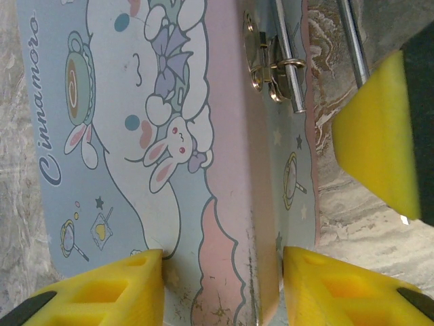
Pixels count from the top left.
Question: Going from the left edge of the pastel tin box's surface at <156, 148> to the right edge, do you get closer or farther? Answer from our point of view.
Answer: Closer

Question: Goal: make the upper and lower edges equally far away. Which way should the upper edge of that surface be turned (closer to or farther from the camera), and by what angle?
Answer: Turn it farther from the camera by 5 degrees

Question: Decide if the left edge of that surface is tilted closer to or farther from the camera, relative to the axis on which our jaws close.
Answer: Farther from the camera

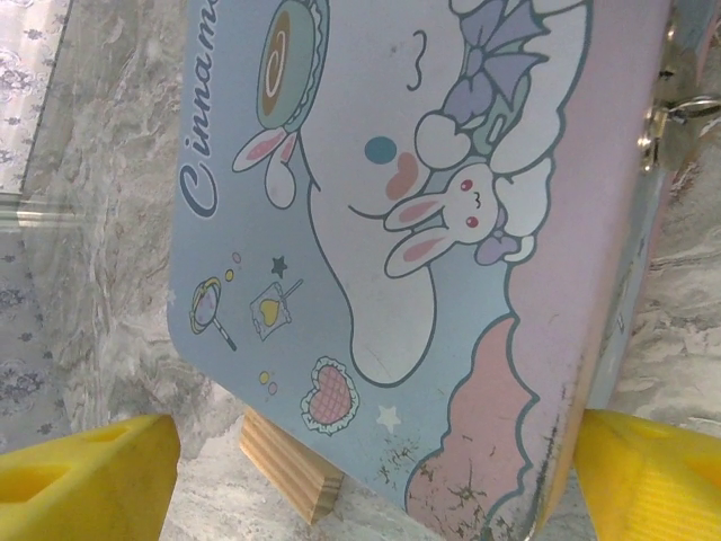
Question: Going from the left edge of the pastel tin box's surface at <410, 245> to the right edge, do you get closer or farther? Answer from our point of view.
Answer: Closer

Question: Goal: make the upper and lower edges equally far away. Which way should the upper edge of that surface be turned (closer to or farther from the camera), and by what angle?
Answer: 0 degrees

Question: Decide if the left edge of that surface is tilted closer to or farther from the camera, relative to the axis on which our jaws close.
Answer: Farther from the camera

